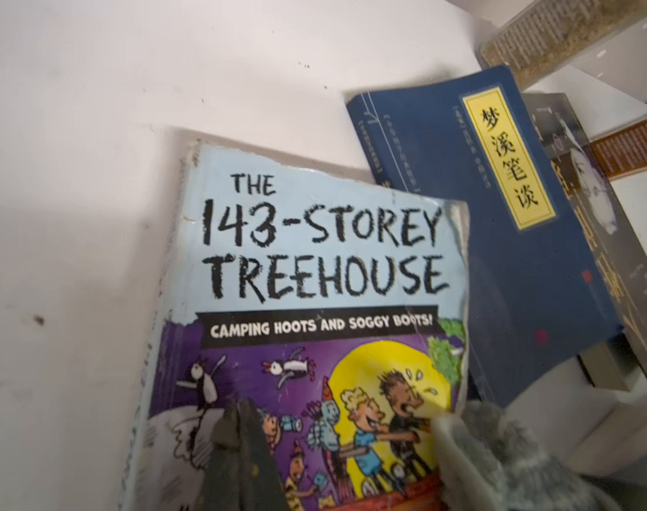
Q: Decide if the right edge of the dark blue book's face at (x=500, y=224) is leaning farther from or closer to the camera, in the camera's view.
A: farther
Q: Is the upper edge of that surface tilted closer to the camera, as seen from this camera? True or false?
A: false
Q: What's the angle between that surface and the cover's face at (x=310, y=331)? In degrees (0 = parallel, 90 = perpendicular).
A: 1°
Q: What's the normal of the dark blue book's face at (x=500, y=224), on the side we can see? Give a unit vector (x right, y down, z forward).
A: [0.52, -0.17, -0.84]
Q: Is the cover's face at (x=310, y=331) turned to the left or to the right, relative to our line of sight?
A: right
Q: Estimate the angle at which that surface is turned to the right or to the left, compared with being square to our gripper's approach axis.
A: 18° right
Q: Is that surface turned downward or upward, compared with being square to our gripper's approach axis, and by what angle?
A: 36° up
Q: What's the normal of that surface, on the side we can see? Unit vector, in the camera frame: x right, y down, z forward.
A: [0.52, -0.15, -0.84]
